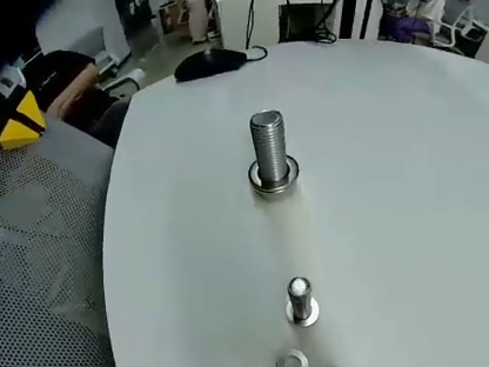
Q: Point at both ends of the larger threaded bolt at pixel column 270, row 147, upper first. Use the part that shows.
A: column 266, row 110 and column 275, row 184
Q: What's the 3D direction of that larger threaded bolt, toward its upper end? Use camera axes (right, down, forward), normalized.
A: (-0.20, -0.65, -0.73)
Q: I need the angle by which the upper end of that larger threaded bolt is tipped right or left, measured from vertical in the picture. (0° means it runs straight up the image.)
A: 7 degrees left
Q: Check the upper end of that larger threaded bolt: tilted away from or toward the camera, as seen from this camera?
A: toward
